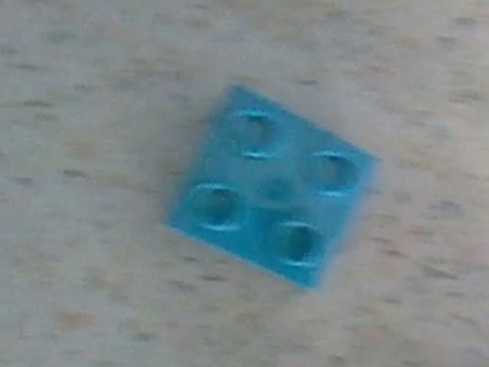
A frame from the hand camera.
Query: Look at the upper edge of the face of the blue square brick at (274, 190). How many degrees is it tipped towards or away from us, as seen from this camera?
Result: 5 degrees away.
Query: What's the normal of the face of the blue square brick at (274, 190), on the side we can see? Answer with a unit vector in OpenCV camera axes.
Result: (0.00, -0.10, -0.99)
